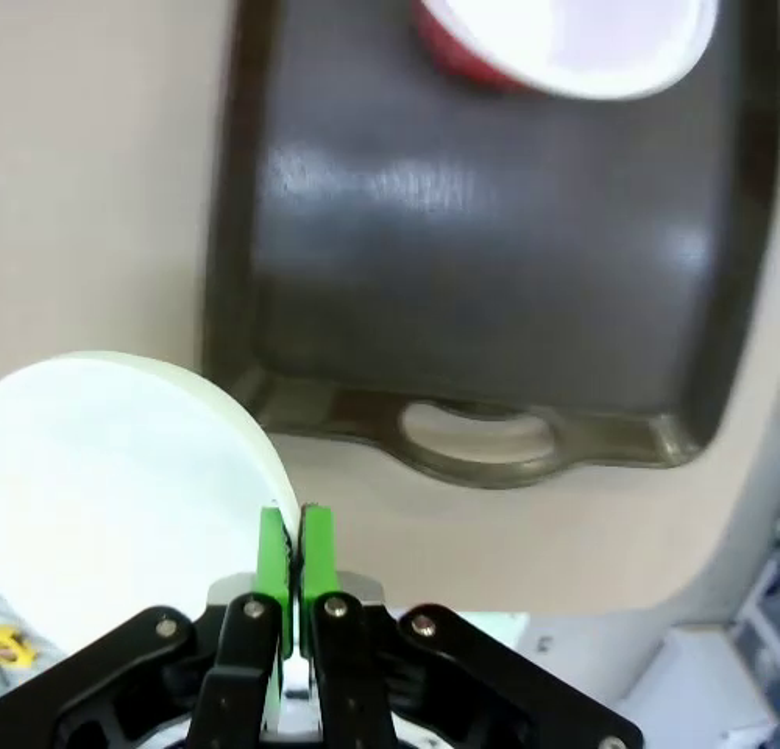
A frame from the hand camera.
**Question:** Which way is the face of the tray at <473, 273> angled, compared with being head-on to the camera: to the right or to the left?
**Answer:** Right

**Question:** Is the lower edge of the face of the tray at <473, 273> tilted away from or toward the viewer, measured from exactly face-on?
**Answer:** Away

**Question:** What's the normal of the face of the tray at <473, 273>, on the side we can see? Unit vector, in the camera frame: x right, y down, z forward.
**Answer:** (0.09, 0.37, -0.93)

